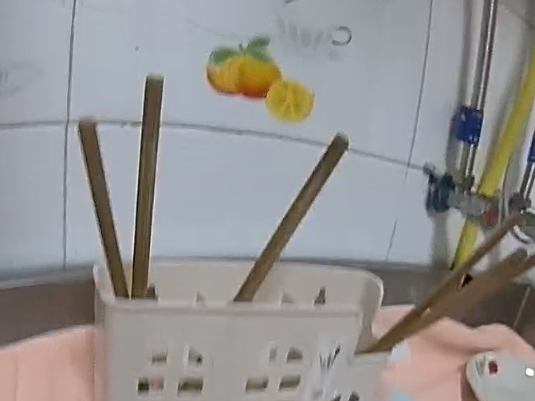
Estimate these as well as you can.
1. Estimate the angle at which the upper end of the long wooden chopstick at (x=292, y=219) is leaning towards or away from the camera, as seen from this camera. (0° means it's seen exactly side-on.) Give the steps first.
Ends: upper (x=344, y=136); lower (x=238, y=303)
Axis, lower to upper (right, down, forward): (0.52, -0.85, -0.08)
Result: Towards the camera by 5 degrees
